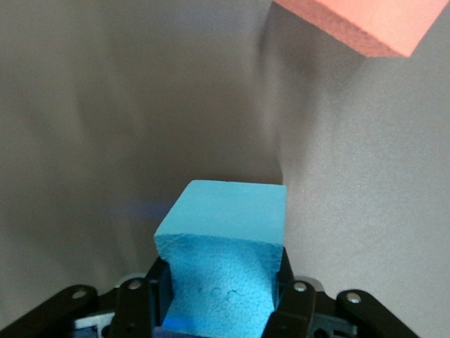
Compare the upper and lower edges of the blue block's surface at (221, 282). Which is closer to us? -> upper
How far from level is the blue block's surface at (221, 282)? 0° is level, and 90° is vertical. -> 1°
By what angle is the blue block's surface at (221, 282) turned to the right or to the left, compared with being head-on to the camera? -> 16° left
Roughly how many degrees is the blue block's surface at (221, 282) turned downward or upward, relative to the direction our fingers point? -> 13° down
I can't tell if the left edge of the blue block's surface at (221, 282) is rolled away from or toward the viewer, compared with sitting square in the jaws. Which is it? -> away
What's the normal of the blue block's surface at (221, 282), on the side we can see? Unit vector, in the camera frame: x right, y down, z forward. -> x=-0.20, y=0.33, z=-0.92
